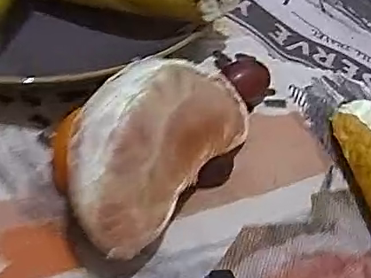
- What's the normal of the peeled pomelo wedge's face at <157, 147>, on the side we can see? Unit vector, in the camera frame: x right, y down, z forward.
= x=0.78, y=-0.08, z=-0.62
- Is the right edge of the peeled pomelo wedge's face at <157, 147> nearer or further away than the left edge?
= further away
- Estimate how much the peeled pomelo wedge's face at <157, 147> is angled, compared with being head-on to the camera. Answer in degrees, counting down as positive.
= -6
